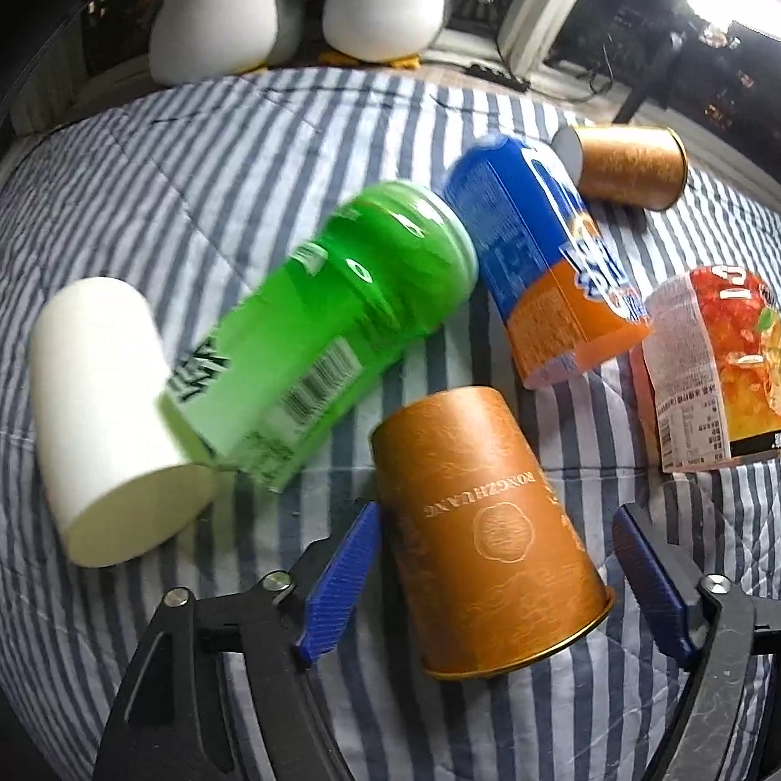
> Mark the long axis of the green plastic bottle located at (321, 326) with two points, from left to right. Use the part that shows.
(208, 457) and (453, 213)
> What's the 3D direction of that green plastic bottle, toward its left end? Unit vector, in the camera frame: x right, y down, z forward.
[-0.67, 0.72, -0.18]
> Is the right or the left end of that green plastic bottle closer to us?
The left end.
